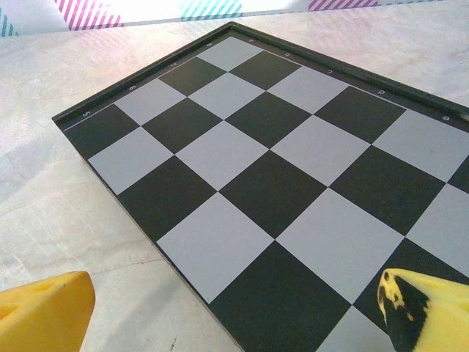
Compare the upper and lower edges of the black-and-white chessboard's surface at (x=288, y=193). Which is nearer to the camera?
Lower
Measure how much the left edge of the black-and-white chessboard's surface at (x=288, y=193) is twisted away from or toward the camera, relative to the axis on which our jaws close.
Away by 6°
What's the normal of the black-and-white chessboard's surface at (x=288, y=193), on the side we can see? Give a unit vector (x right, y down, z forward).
[-0.11, -0.62, -0.78]
